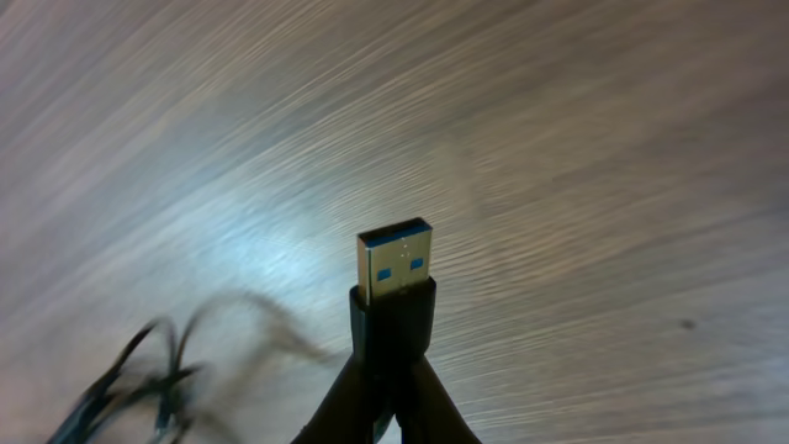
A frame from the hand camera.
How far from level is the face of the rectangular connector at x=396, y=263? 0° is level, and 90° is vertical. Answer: 52°.
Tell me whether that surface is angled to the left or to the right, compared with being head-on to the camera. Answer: Right.
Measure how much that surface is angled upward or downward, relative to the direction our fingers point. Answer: Down by 6°.
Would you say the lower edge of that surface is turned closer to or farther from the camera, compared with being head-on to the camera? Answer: Farther.
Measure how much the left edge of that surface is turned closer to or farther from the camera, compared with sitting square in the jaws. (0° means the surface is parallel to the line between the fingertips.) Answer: Closer by 28°.
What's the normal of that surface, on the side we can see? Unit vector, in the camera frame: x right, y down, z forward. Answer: x=0.47, y=0.45, z=-0.76
